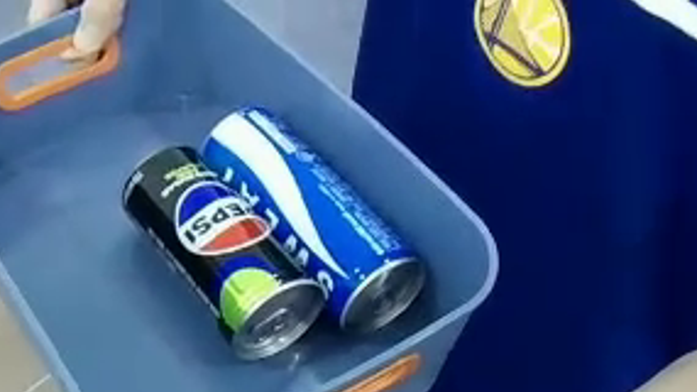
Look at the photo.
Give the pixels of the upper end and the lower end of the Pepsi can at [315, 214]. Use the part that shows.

[221, 120] and [404, 311]

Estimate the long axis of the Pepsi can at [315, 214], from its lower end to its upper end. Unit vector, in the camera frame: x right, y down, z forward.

x=-0.61, y=-0.63, z=0.48

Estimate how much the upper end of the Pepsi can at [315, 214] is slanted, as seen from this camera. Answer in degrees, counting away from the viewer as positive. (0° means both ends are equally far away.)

30

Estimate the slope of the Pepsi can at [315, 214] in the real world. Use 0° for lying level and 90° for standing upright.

1°

